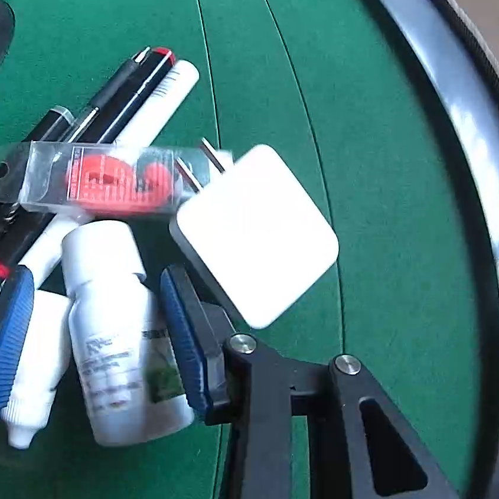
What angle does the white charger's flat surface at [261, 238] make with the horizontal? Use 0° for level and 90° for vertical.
13 degrees
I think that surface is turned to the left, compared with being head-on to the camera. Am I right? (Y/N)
N
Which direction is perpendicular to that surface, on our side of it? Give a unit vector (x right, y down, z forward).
(0.24, -0.14, -0.96)
